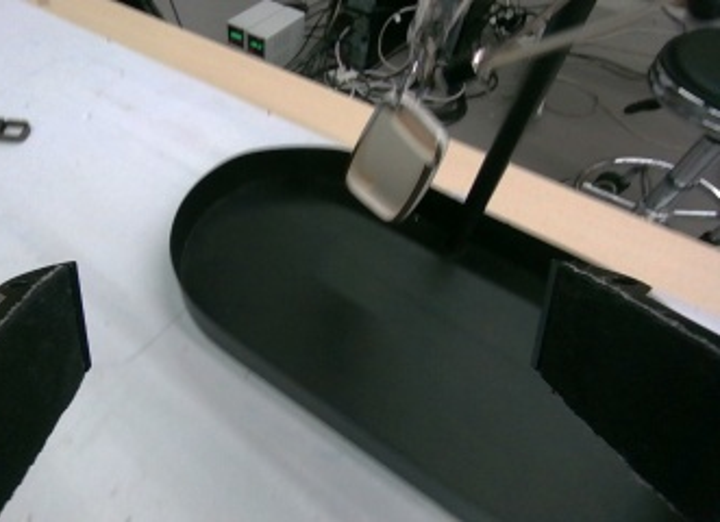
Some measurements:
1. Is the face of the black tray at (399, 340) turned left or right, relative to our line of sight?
right
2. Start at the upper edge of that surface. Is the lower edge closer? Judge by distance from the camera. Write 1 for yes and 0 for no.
1
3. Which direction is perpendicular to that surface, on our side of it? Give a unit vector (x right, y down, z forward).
x=0.15, y=-0.59, z=-0.79
